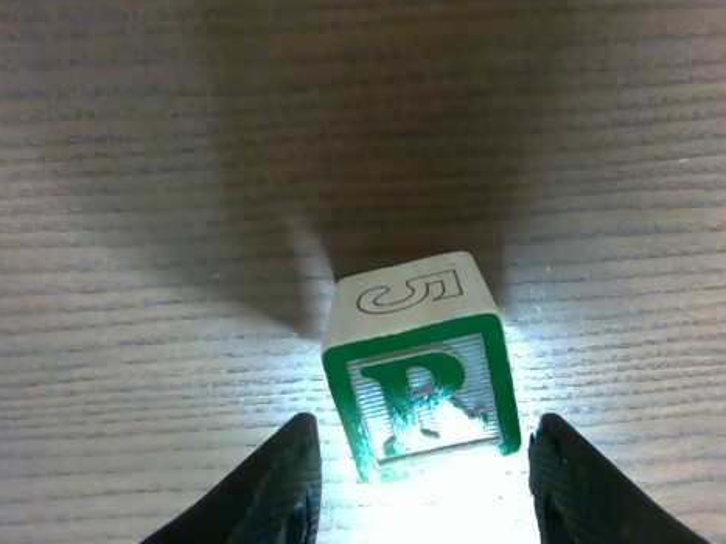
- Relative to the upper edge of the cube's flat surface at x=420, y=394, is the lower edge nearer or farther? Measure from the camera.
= farther
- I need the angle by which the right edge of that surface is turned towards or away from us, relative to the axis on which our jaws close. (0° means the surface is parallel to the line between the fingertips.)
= 3° away
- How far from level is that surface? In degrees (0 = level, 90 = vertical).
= 5°
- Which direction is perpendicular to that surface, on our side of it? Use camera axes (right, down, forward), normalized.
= (-0.06, 0.28, -0.96)
